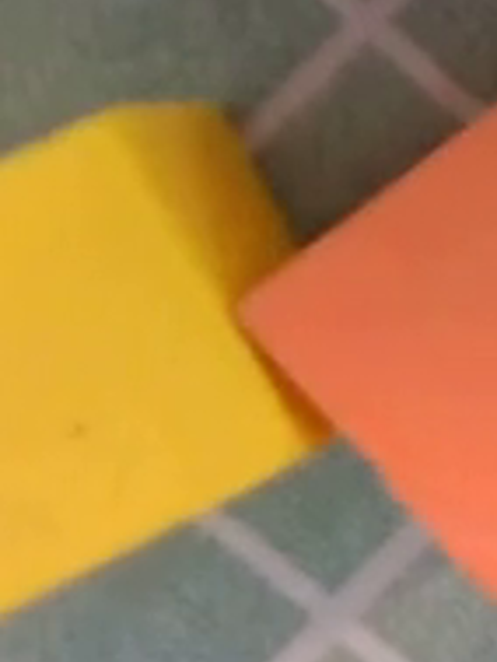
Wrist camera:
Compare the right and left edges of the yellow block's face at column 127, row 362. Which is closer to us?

Right

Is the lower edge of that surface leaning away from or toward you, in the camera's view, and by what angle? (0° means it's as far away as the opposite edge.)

Away by 8°

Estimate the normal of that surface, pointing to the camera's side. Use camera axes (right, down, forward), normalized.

x=-0.25, y=0.12, z=-0.96

